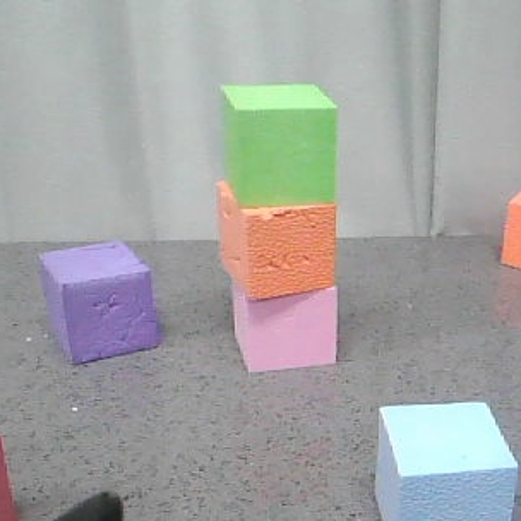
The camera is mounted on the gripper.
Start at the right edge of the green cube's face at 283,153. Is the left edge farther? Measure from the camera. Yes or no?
No.
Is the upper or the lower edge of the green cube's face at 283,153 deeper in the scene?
Lower.
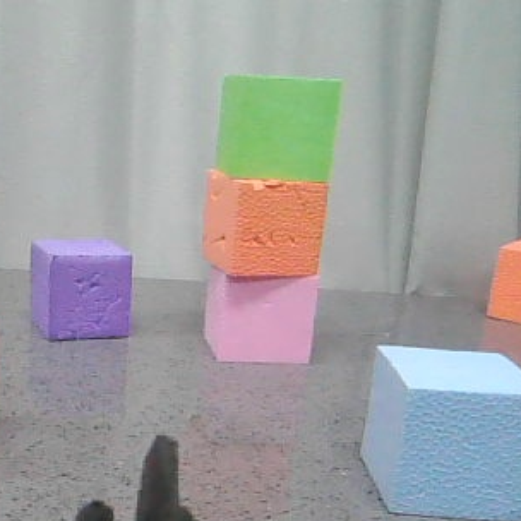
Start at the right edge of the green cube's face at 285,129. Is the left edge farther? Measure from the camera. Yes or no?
No.
